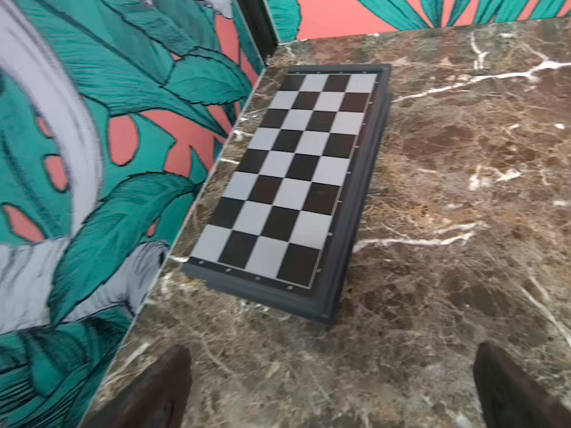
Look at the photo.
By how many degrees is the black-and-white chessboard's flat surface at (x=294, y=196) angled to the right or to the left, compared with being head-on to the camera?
Left by 22 degrees.
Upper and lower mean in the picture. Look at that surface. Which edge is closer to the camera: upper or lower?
Lower.
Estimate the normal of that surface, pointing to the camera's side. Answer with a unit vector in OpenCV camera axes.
(-0.33, -0.50, -0.80)
